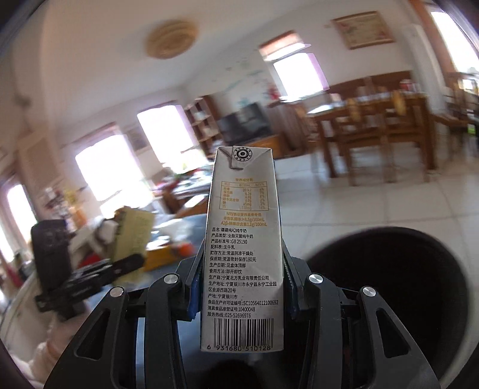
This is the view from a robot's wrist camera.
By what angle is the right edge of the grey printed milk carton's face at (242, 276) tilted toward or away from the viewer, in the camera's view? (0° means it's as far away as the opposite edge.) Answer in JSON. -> {"direction": "none", "degrees": 0}
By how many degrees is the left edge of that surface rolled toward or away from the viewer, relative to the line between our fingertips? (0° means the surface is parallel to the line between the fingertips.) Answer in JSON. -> {"direction": "away", "degrees": 1}
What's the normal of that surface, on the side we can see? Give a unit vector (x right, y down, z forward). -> (-0.01, -0.55, -0.84)
